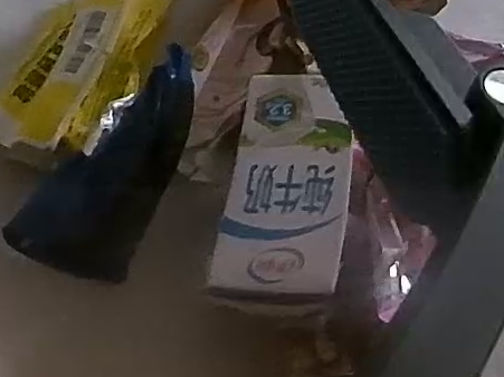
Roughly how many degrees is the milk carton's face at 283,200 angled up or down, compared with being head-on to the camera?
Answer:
25° up.
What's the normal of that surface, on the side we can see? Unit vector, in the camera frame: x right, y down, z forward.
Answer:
x=-0.02, y=-0.44, z=-0.90
